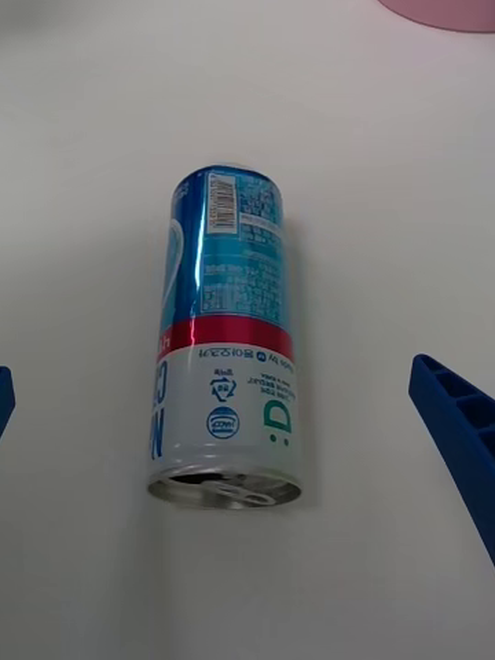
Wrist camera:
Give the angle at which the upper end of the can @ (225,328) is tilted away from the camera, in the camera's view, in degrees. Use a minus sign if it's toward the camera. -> 30
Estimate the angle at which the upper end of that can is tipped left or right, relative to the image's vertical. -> 1° left
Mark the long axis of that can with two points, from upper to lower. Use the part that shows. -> (222,165) and (228,508)
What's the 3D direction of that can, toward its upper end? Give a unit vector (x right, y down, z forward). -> x=-0.03, y=-0.89, z=0.45
